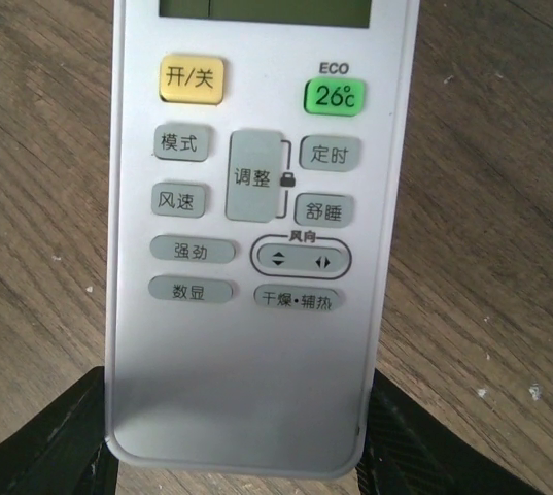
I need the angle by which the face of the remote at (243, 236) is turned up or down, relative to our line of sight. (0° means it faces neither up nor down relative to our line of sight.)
6 degrees down
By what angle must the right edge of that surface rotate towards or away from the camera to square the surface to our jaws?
0 degrees
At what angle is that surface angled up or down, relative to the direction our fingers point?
18 degrees up
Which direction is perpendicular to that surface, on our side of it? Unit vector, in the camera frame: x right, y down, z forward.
(0.08, 0.13, -0.99)
